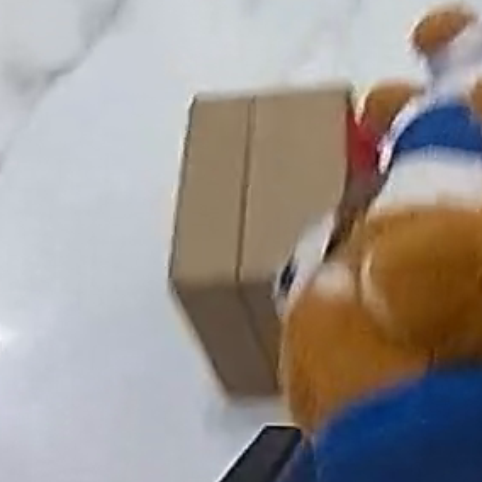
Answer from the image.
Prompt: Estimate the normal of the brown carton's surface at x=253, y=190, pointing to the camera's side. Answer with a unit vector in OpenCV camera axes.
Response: (-0.22, -0.56, -0.80)

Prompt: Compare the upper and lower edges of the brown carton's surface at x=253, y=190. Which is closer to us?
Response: the lower edge

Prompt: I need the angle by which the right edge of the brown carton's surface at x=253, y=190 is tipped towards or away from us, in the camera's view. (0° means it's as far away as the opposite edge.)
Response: 15° towards us

